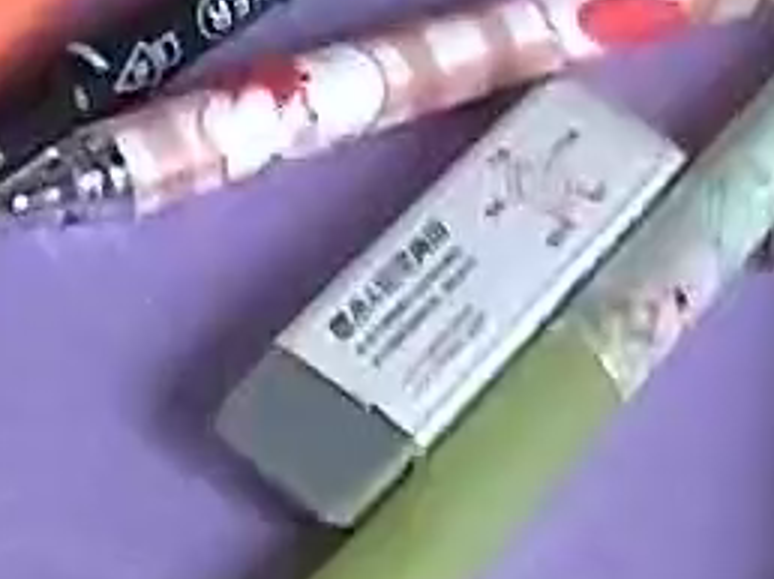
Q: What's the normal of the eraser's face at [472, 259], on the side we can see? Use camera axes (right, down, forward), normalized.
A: x=0.20, y=-0.61, z=-0.77
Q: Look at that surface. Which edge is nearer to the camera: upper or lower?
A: Lower
